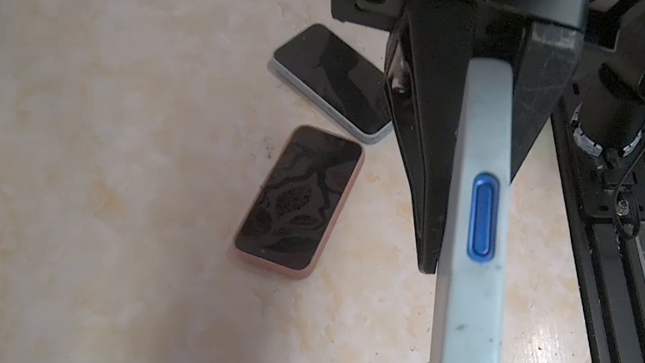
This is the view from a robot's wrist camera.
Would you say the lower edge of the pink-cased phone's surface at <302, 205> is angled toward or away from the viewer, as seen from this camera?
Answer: Toward.
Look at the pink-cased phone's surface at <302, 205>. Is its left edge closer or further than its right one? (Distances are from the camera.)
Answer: Further.
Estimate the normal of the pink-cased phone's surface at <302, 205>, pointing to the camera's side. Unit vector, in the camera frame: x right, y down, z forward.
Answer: [-0.12, -0.67, -0.73]
